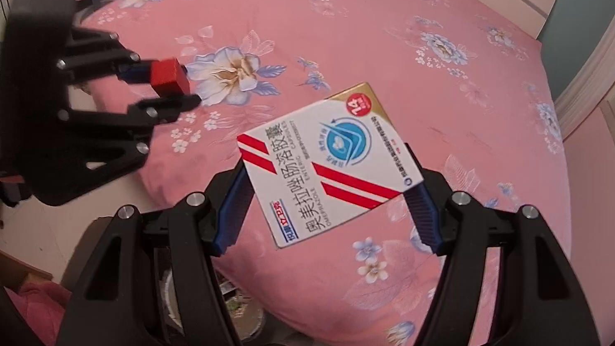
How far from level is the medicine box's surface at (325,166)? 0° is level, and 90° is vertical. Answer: 25°
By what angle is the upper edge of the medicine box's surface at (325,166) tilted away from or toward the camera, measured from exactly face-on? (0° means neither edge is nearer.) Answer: away from the camera by 7°
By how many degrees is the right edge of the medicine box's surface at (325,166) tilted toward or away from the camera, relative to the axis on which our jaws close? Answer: toward the camera by 1°
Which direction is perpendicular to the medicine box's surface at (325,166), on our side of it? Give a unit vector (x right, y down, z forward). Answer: (-0.10, -0.10, -0.99)
